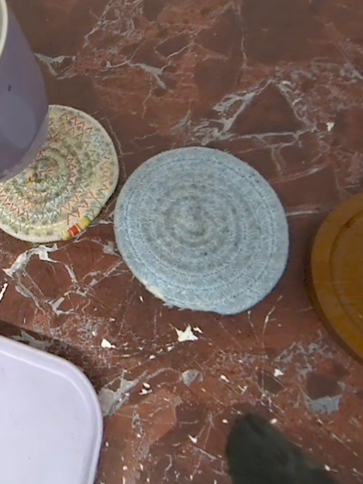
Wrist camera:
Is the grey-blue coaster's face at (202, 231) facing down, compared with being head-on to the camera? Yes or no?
No

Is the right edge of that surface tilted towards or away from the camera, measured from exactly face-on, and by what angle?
7 degrees away from the camera

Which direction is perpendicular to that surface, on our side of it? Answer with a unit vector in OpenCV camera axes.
[0.08, -0.26, -0.96]

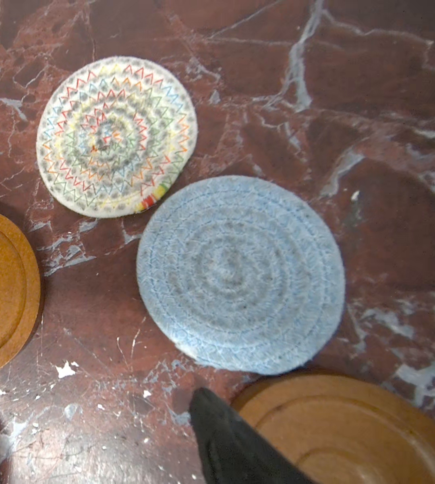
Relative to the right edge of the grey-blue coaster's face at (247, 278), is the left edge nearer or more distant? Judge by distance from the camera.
Nearer

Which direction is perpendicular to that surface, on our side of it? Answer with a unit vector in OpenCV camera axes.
[0.26, -0.13, -0.96]

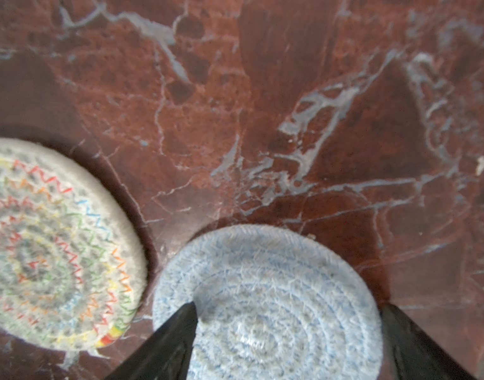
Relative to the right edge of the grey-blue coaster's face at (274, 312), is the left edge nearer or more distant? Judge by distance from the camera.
More distant

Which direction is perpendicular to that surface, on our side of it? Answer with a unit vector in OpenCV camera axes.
[-0.31, 0.27, -0.91]

